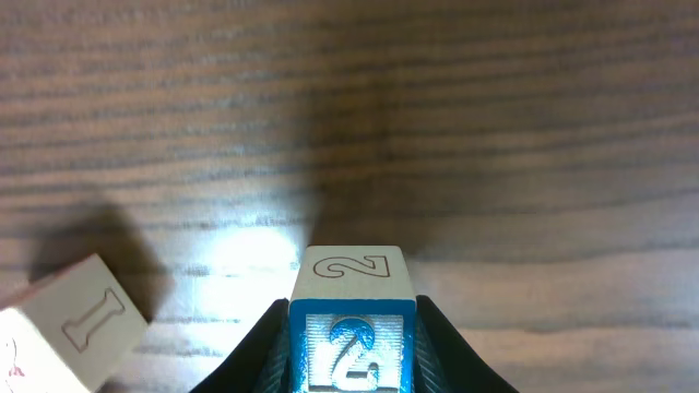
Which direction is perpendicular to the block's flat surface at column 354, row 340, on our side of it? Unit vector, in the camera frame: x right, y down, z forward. (0.03, 0.13, -0.99)
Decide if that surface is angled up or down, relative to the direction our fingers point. up
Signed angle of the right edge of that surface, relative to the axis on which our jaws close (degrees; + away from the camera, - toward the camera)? 2
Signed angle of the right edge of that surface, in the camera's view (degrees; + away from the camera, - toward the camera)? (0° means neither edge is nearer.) 3
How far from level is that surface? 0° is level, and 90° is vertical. 9°
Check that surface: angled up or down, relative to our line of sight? down
